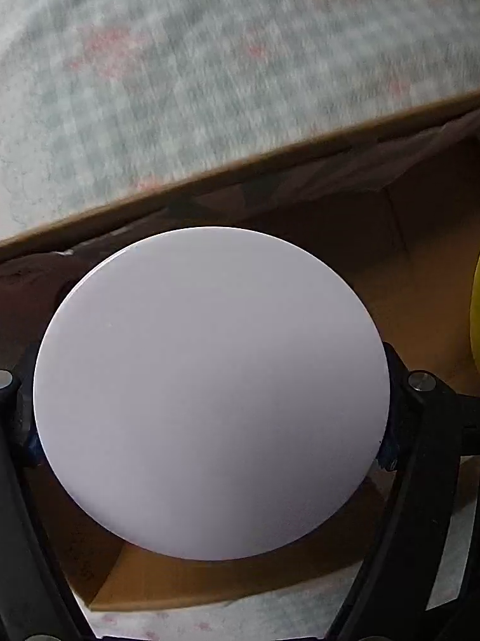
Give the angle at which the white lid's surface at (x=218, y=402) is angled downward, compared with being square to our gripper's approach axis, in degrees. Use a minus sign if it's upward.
-37

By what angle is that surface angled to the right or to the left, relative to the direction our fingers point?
Right by 2 degrees.

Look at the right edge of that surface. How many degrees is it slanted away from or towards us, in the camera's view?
Away by 3 degrees.

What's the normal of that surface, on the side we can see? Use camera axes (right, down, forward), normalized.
(0.11, -0.08, -0.99)

